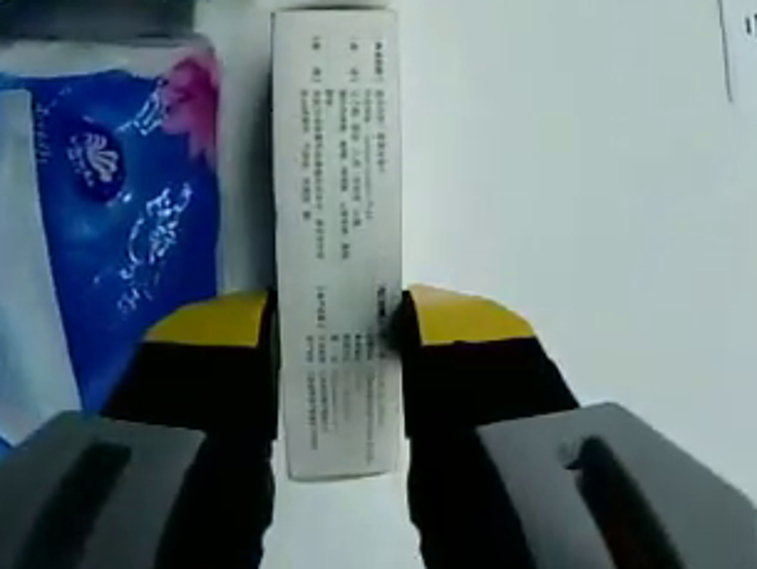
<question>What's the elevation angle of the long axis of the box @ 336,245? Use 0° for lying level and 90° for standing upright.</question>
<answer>15°</answer>
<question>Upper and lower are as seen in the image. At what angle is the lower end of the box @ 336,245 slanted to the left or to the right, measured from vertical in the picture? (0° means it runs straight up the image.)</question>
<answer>right by 1°</answer>
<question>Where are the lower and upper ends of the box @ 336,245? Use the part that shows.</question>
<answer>340,478 and 332,8</answer>
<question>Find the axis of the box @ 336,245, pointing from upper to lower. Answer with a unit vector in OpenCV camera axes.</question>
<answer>[0.03, 1.00, 0.05]</answer>
